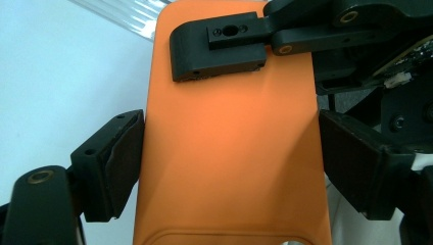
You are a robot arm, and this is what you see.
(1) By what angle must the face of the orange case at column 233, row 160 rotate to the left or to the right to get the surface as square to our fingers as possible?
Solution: Turn it 1 deg left
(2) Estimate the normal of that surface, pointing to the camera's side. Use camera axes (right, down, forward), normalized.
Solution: [0.01, -0.28, -0.96]
